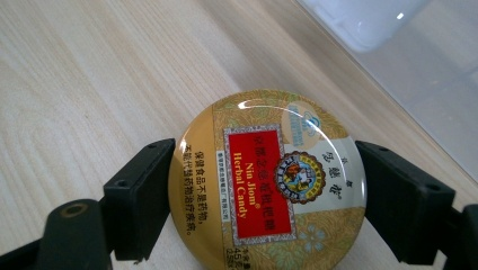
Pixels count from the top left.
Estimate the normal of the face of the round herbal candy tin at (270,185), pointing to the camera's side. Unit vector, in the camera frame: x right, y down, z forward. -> x=0.00, y=-0.20, z=-0.98
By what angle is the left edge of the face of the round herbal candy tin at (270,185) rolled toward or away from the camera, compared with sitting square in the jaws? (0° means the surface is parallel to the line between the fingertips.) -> 0°.
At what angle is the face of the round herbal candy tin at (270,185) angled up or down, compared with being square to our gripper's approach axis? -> 29° up.
